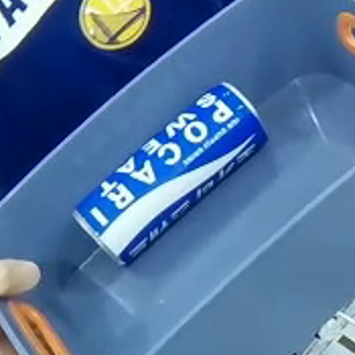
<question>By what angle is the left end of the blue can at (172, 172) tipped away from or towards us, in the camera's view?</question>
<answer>6 degrees towards us</answer>
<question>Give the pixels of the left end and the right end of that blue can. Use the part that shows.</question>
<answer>(96, 242) and (251, 106)</answer>
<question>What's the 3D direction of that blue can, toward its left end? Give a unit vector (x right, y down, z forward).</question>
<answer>x=-0.75, y=0.66, z=-0.11</answer>
